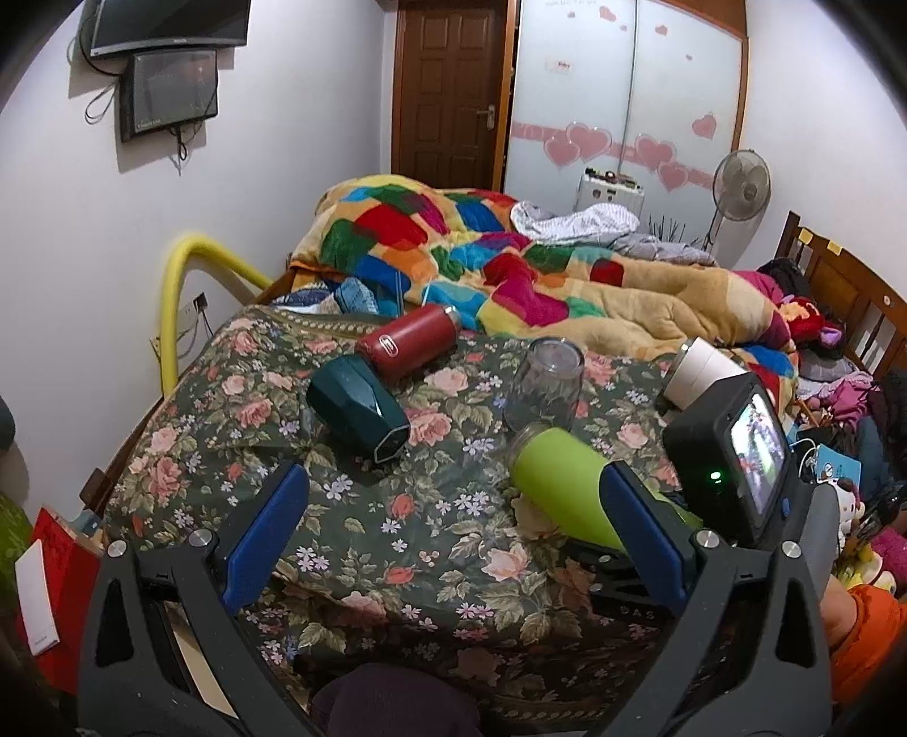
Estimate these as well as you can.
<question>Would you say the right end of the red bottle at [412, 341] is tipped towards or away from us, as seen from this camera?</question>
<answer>Away from us.</answer>
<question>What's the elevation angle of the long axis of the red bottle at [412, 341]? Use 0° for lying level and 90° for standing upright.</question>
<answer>1°.</answer>
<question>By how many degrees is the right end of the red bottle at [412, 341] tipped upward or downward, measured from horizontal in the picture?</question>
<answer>Upward by 30°.</answer>
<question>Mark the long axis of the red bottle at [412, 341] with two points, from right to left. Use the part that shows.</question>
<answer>[459, 314] and [365, 368]</answer>
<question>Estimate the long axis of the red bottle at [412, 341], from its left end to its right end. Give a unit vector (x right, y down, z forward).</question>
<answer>x=0.69, y=-0.47, z=0.55</answer>
